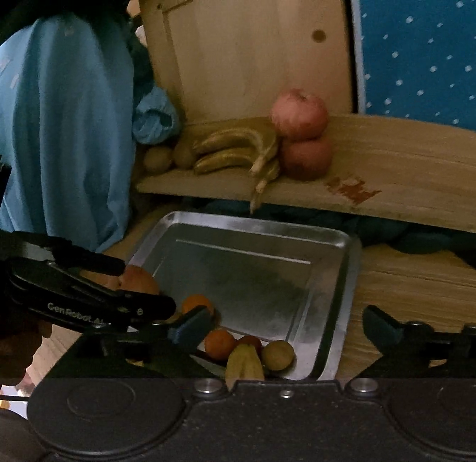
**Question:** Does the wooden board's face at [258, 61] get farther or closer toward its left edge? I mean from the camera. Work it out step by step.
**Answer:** Normal (right, down, forward): (-0.52, 0.61, -0.60)
Result: Farther

